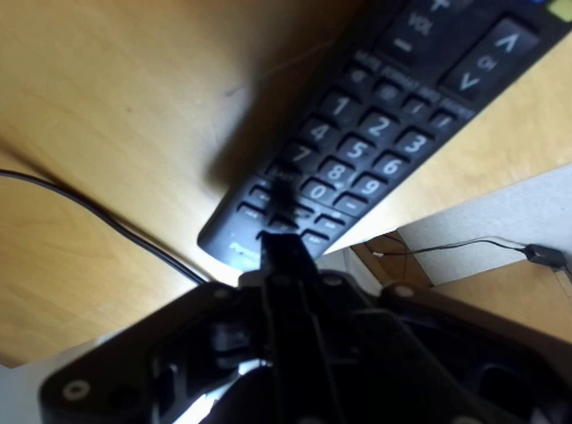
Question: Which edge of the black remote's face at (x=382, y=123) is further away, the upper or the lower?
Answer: lower

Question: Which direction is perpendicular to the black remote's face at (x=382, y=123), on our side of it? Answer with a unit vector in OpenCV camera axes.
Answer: [0.02, 0.69, -0.72]

